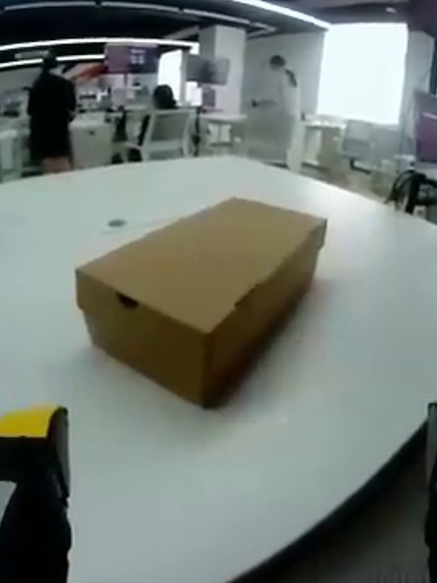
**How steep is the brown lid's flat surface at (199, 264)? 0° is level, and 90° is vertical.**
0 deg

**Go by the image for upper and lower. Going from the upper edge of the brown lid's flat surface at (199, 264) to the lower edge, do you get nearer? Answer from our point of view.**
yes

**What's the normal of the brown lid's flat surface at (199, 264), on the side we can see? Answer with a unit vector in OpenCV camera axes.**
x=0.03, y=-0.84, z=-0.54

